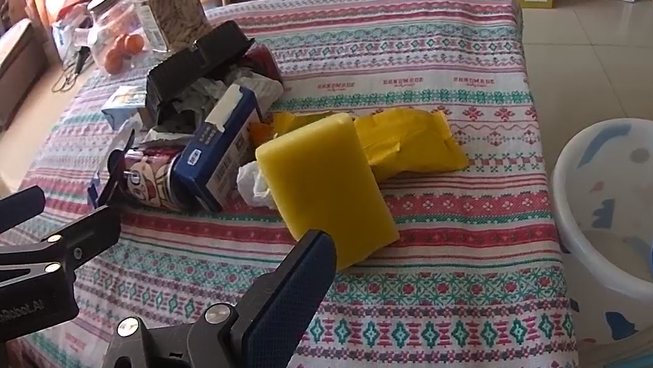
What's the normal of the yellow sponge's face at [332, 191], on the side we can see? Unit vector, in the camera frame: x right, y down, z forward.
(0.14, 0.28, -0.95)

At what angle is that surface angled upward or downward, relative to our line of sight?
18° down

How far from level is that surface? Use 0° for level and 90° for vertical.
59°

